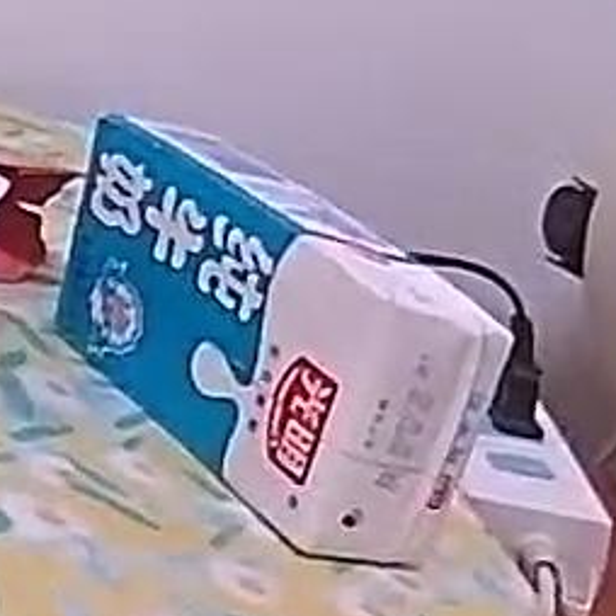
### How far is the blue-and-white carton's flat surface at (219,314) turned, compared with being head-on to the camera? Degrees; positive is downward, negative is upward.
-7

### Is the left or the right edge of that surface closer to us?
the right edge

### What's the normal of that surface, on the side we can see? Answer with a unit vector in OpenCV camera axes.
(-0.71, -0.10, -0.69)

